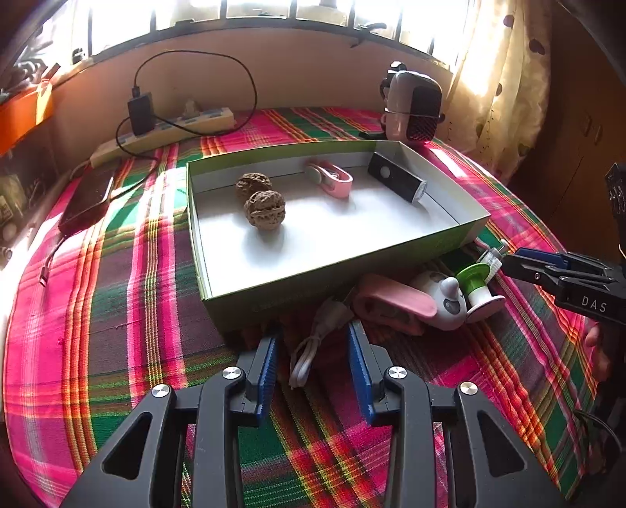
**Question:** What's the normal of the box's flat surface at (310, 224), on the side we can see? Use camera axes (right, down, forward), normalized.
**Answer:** [0.11, -0.66, -0.74]

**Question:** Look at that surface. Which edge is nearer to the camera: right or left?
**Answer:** Left

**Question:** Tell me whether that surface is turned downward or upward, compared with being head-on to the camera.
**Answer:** Up

